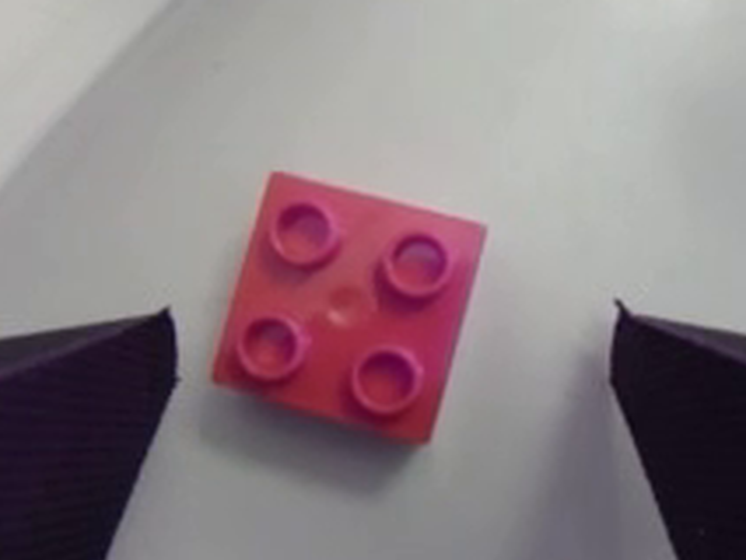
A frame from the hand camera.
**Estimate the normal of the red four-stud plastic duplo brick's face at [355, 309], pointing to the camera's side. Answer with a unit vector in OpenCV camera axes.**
(-0.09, -0.05, -0.99)

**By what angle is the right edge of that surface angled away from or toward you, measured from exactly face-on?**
6 degrees toward me.

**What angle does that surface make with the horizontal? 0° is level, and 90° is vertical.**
1 degree.

